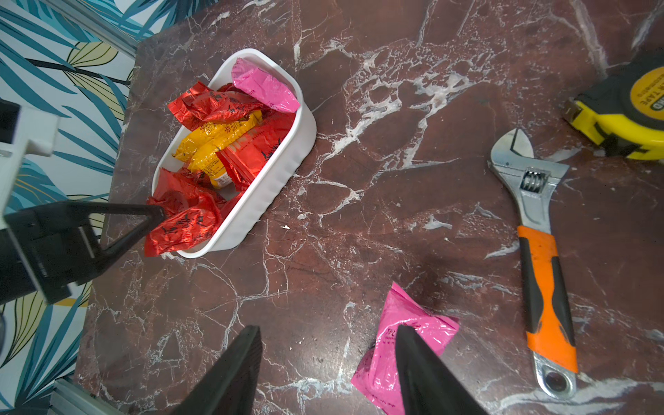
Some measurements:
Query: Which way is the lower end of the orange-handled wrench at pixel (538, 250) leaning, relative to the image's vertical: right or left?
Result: right
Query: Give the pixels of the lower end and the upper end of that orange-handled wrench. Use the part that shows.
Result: (560, 399) and (521, 127)
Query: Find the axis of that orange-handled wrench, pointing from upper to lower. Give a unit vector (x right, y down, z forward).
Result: x=-0.02, y=0.98, z=-0.19
